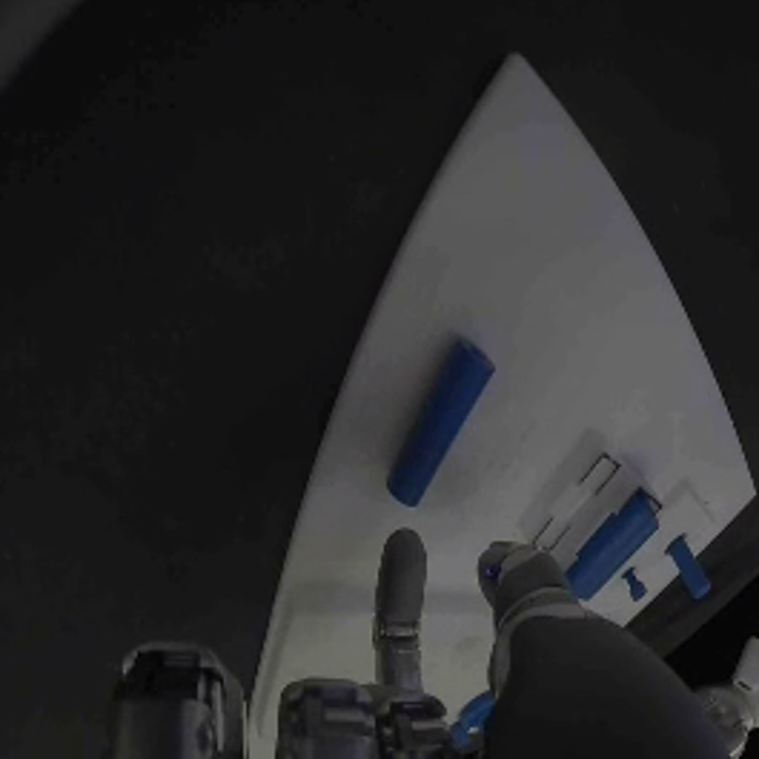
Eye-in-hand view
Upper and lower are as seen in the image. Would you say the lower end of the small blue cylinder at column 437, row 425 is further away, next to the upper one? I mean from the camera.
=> Yes.
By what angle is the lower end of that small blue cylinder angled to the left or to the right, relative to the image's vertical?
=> 28 degrees to the left.
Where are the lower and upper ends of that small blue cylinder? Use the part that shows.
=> column 398, row 500 and column 478, row 350
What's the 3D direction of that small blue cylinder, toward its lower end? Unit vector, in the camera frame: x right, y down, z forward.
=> [-0.44, 0.83, 0.34]
